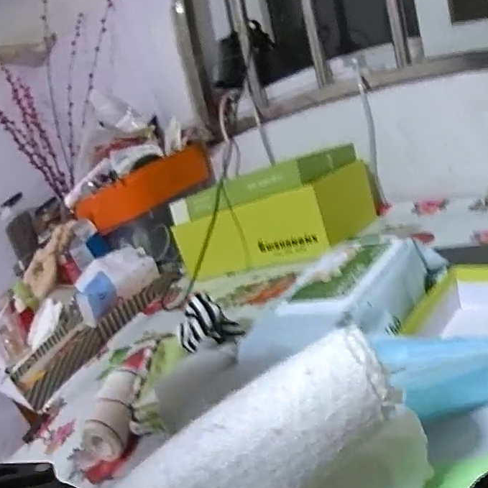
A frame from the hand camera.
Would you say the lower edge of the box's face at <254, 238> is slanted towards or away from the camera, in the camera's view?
away from the camera
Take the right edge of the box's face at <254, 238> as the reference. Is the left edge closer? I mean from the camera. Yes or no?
no
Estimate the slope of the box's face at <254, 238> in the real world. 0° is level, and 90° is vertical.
90°
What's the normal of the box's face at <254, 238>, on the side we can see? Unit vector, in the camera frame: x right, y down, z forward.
x=-0.57, y=0.41, z=-0.72
